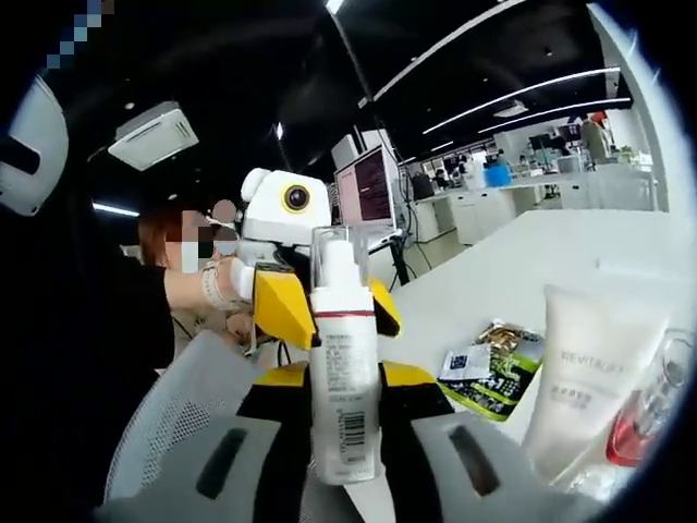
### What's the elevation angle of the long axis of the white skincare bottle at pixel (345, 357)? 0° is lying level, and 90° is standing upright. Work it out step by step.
Ends: lower (348, 484); upper (343, 226)
Axis, upper to lower (right, down, forward): (0.02, 0.86, -0.52)
Up: (-0.31, -0.92, -0.22)
Result: 43°.

